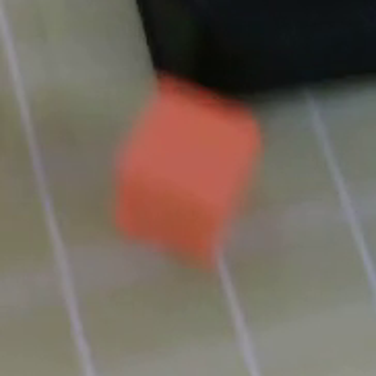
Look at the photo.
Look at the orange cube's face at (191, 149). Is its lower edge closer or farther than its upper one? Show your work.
Normal (right, down, forward): [0.10, -0.48, -0.87]
Result: Closer
